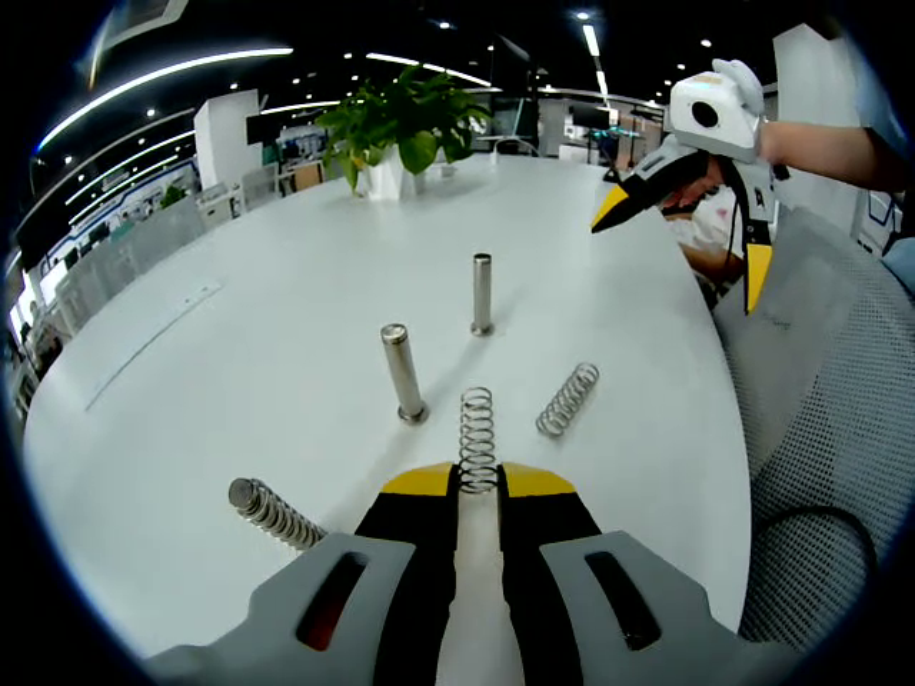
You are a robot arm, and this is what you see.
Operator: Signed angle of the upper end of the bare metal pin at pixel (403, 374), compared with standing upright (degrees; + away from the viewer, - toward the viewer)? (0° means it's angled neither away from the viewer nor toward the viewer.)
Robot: -1
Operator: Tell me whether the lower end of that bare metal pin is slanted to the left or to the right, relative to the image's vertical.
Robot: Right
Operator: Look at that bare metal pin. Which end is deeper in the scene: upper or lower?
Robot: Lower
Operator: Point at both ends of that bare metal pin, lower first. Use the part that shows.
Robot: (416, 423) and (391, 324)
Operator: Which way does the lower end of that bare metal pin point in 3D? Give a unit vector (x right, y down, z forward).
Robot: (0.05, 0.76, 0.65)
